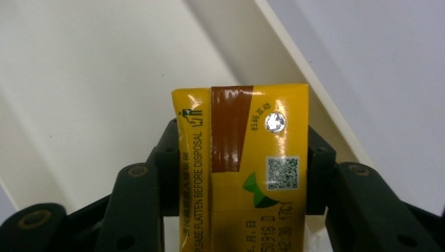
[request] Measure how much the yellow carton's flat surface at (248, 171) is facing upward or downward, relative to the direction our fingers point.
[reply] 14 degrees up.
